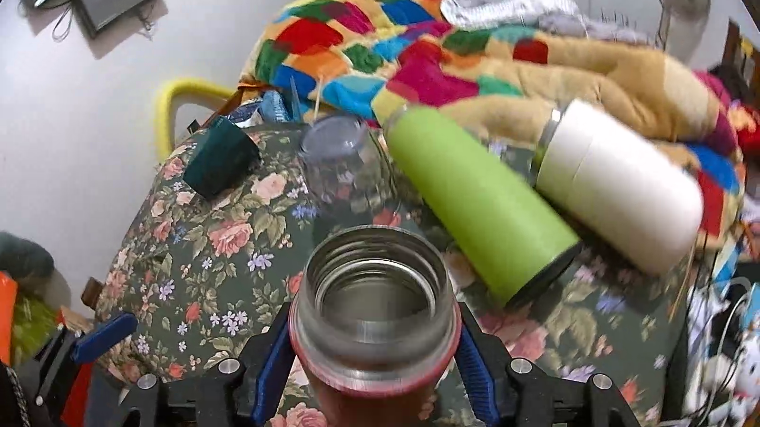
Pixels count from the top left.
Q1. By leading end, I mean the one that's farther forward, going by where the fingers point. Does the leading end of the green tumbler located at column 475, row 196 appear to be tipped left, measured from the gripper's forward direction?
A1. Yes.

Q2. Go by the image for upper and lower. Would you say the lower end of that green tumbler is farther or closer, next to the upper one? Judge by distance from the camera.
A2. Closer.

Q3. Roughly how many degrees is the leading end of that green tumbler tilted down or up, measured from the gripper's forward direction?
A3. 37° up.

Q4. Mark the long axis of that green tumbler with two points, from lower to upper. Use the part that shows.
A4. column 548, row 286 and column 393, row 113

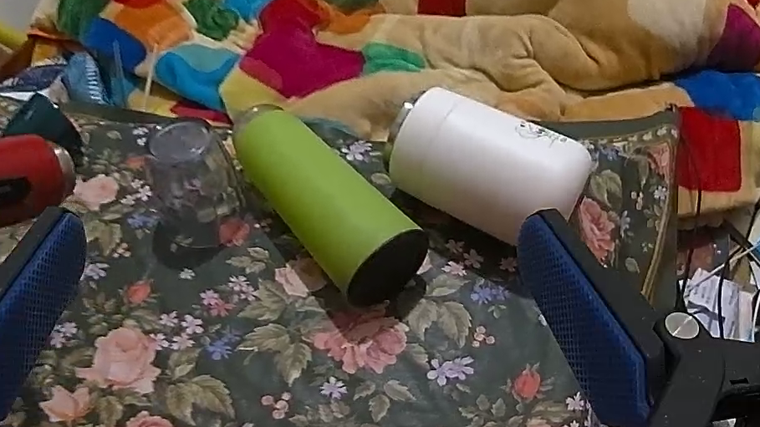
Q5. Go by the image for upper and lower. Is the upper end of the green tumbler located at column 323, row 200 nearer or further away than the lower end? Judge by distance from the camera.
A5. Further away.

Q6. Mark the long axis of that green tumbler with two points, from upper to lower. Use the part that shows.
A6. column 247, row 110 and column 401, row 289

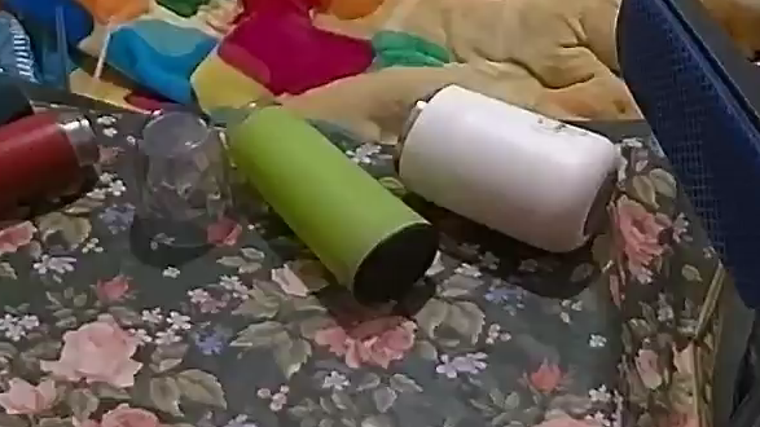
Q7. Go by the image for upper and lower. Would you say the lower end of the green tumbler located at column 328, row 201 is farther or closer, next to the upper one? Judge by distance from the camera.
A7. Closer.

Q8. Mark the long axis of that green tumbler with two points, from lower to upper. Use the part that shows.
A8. column 413, row 284 and column 246, row 114

